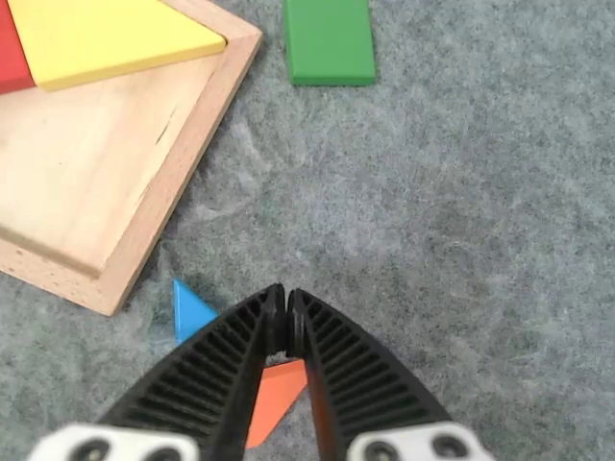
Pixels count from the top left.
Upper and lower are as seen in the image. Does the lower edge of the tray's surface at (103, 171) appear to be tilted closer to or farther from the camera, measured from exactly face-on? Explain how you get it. Normal (right, down, forward): [0.16, -0.13, -0.98]
Result: closer to the camera
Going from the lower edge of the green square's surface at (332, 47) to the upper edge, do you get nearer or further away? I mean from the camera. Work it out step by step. Normal (right, down, forward): [0.20, -0.10, -0.97]
Result: further away
